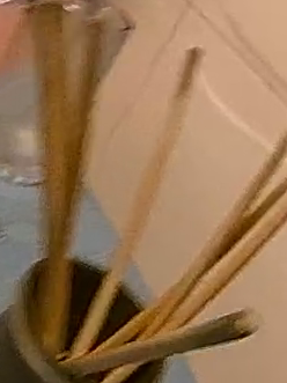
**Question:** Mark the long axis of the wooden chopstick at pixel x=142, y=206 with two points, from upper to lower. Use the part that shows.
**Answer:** x=197, y=47 and x=75, y=361

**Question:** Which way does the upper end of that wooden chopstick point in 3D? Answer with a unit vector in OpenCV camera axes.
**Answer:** [0.37, -0.91, 0.17]

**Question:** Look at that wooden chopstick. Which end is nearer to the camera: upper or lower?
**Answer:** The lower end

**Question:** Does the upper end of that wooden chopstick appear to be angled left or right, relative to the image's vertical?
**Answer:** Right

